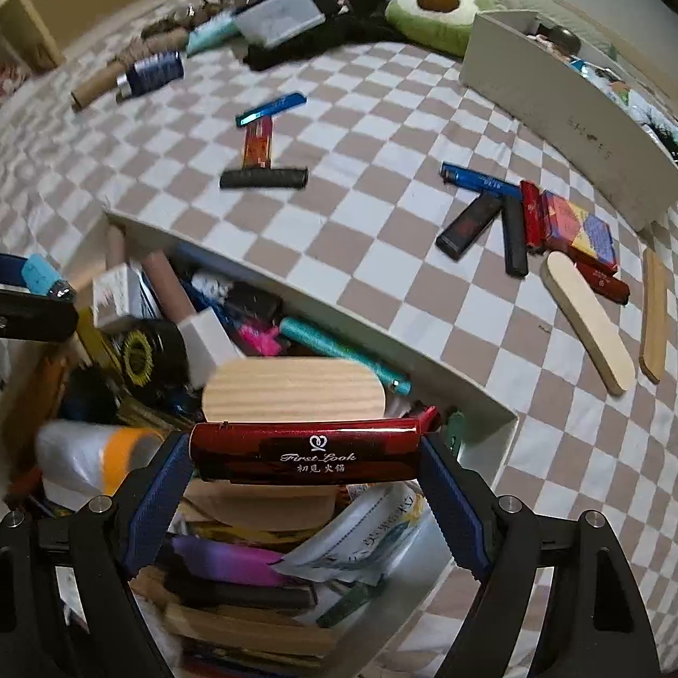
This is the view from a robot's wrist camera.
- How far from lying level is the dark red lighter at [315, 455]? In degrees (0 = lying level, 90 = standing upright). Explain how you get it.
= Ends: right [441, 448]; left [190, 451]
Axis, left to right (right, down, forward): [1.00, -0.03, 0.04]
Up: [0.02, -0.29, -0.96]
Result: 1 deg
